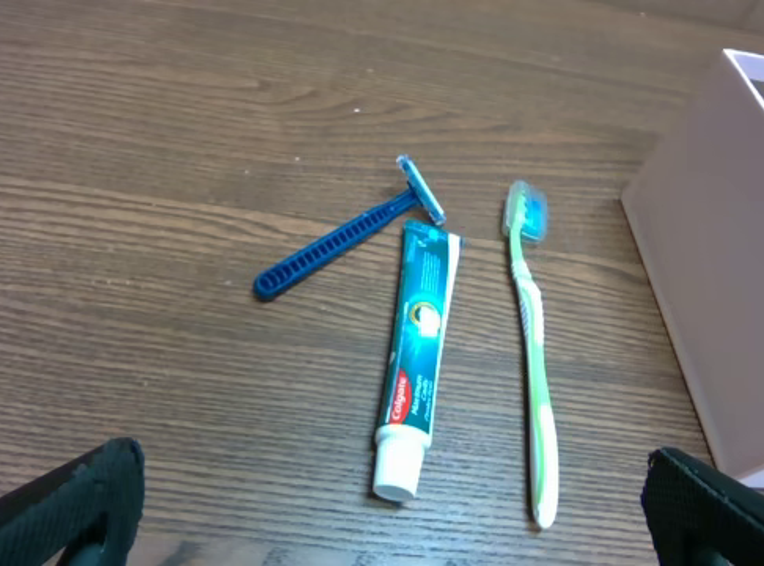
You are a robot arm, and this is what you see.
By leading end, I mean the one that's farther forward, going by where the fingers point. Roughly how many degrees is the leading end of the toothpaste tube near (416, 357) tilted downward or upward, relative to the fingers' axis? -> 22° up.
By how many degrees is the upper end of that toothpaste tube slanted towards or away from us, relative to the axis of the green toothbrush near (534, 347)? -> 3° away.
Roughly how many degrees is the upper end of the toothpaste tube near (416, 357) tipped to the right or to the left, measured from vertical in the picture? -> 9° right.
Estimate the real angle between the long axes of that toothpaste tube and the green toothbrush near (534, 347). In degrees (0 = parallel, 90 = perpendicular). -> 5°.
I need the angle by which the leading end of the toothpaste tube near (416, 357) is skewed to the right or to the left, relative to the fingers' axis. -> 9° right.
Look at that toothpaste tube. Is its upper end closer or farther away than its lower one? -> Farther away.
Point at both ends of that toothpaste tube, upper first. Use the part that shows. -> (436, 223) and (393, 500)
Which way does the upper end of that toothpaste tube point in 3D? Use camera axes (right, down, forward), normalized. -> [0.17, -0.73, 0.66]
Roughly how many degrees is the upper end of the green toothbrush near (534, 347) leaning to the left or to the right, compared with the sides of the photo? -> 5° left.
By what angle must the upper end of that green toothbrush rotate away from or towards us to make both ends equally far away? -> Turn it 35° towards us.
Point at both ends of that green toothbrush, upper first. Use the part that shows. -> (518, 181) and (550, 527)
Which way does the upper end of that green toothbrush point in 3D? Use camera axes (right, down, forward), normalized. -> [0.10, -0.78, 0.62]
